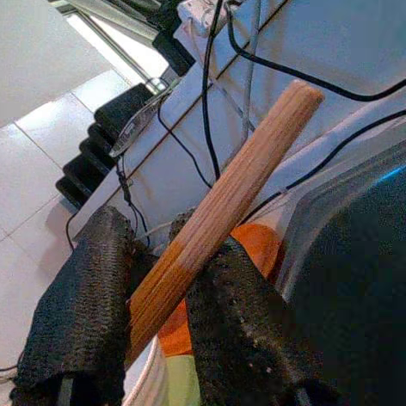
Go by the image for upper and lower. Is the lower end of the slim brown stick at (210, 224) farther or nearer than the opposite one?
nearer

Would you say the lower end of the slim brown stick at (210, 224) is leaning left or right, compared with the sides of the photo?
left

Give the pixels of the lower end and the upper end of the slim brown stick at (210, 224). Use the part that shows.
(116, 356) and (309, 85)

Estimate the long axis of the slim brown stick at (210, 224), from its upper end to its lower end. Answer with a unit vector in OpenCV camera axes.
(-0.56, 0.78, -0.28)

